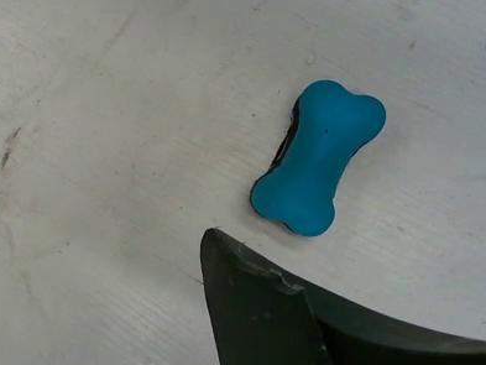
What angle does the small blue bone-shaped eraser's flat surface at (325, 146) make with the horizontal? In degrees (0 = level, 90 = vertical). 0°
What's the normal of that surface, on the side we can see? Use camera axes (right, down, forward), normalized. x=0.02, y=-0.07, z=-1.00
